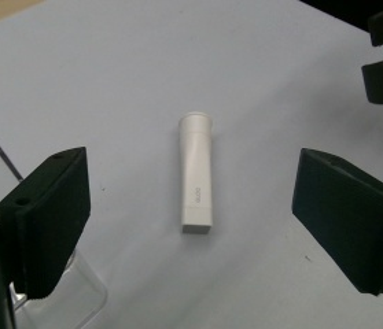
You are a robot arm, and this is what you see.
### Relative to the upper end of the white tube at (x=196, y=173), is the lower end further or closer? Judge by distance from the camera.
Closer

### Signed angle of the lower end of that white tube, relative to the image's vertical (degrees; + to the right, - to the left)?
2

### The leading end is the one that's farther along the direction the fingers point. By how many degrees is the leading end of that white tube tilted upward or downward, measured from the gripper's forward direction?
41 degrees up

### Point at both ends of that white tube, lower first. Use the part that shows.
(x=198, y=233) and (x=194, y=112)

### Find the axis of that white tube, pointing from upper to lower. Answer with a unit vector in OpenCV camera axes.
(0.02, 0.85, -0.52)

